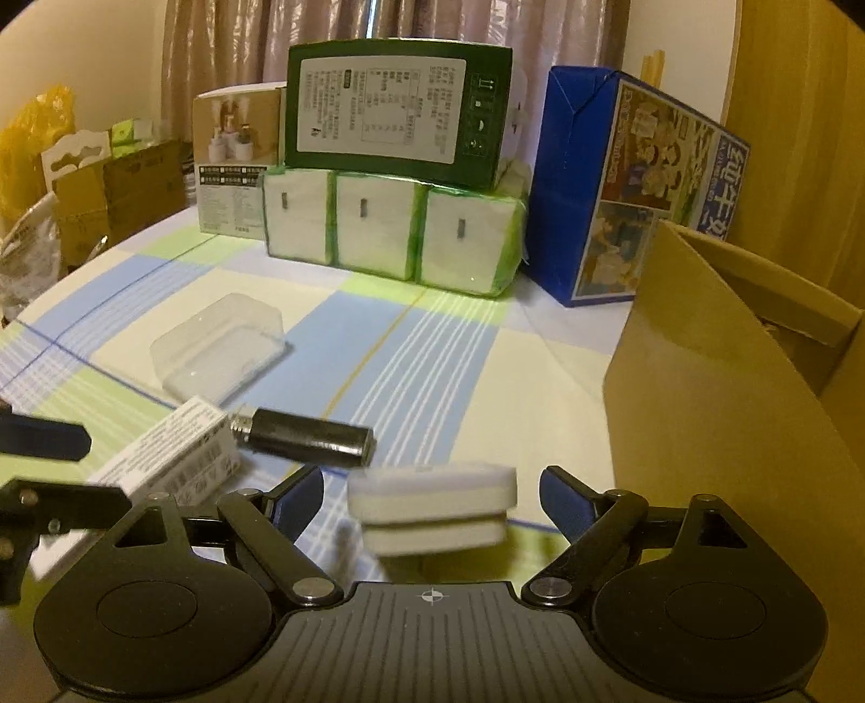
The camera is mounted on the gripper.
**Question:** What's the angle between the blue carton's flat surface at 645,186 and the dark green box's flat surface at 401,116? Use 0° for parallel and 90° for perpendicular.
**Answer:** 37°

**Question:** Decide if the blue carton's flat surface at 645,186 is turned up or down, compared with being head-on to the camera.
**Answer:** down

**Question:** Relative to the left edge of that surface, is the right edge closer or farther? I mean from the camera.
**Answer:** farther

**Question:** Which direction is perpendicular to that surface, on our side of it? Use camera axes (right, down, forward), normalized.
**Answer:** (0.38, 0.55, -0.75)

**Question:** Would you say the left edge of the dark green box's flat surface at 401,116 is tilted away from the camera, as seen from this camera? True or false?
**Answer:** true

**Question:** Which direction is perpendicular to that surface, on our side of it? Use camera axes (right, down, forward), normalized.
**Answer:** (-0.26, 0.53, -0.81)

